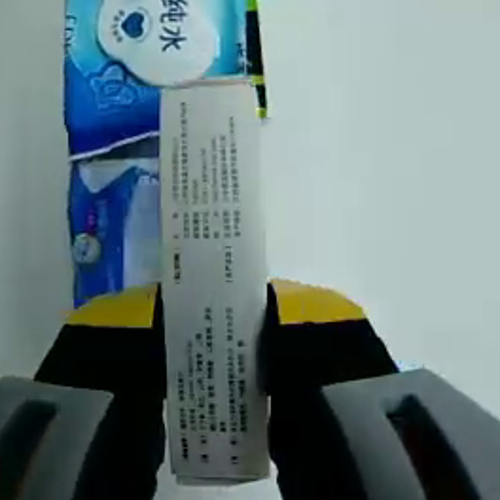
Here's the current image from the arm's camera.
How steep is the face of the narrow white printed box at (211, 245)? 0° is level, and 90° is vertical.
9°
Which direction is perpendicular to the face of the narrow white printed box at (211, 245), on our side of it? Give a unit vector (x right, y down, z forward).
(-0.03, -0.02, -1.00)
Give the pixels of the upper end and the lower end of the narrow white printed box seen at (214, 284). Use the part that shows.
(210, 82) and (218, 482)
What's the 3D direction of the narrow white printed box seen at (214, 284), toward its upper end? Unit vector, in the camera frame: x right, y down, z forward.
(-0.04, -1.00, 0.01)
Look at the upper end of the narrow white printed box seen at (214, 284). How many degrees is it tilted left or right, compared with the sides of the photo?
1° left
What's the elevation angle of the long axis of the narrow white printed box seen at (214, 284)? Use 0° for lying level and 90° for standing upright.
7°
